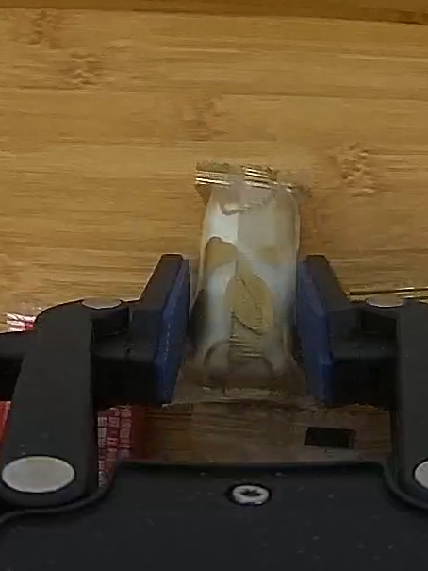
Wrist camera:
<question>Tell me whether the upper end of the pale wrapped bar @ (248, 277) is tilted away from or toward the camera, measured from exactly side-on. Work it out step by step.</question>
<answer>Ends: upper (257, 166); lower (238, 387)
Axis, lower to upper (right, down, forward): (0.10, -0.86, 0.50)
Result: away</answer>
